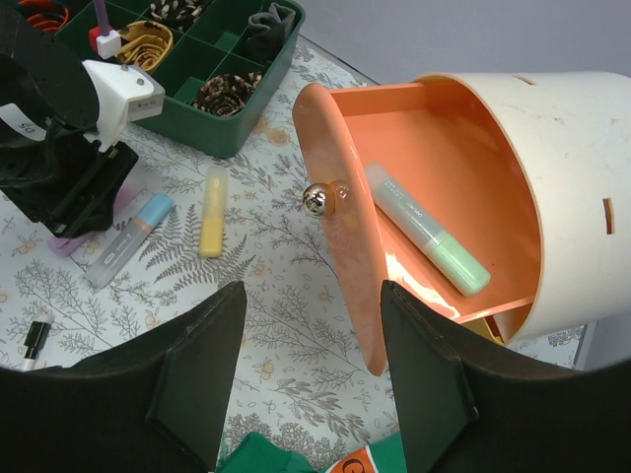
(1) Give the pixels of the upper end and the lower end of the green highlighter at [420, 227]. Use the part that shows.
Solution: [363, 168] and [480, 290]
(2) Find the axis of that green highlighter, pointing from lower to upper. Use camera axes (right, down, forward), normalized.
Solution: (-0.62, -0.73, 0.29)
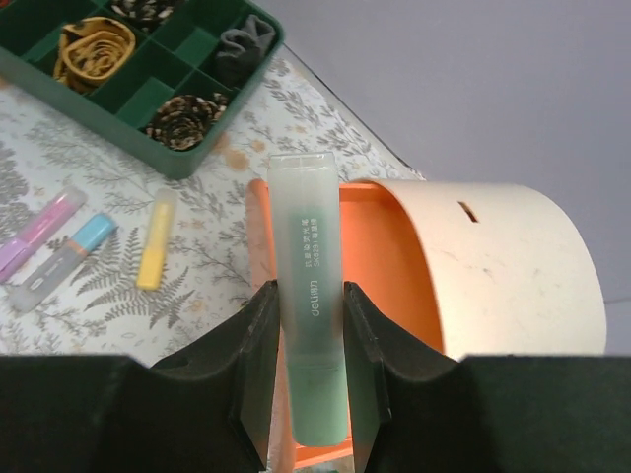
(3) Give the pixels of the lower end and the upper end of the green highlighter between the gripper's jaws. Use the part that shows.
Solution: [322, 446] and [300, 153]
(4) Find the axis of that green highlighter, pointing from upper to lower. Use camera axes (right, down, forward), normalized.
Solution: (0.07, 0.98, 0.17)
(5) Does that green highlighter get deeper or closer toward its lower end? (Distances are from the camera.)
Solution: Deeper
